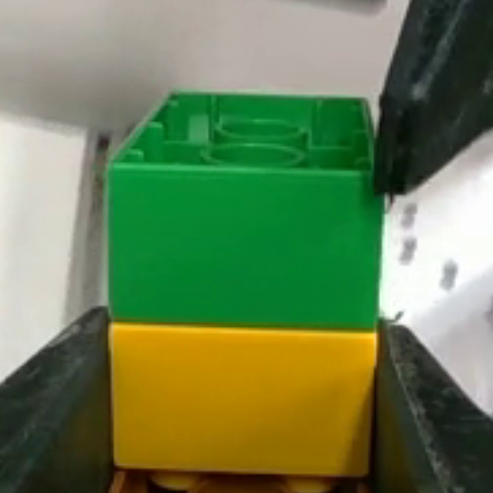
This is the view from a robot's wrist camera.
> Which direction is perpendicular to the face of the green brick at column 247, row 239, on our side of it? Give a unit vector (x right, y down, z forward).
[-0.06, 0.31, -0.95]
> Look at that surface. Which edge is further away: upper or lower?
the lower edge
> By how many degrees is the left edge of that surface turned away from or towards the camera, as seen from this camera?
away from the camera by 3°
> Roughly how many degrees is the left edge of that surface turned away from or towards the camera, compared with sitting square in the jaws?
away from the camera by 1°
